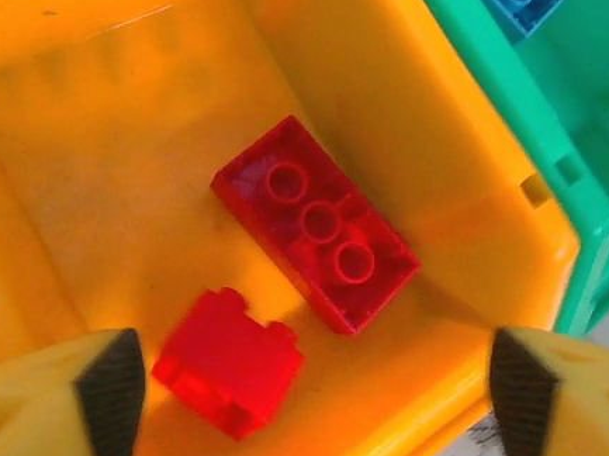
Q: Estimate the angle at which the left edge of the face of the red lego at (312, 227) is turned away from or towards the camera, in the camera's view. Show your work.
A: Normal (right, down, forward): x=0.25, y=-0.14, z=-0.96
Result: towards by 16 deg
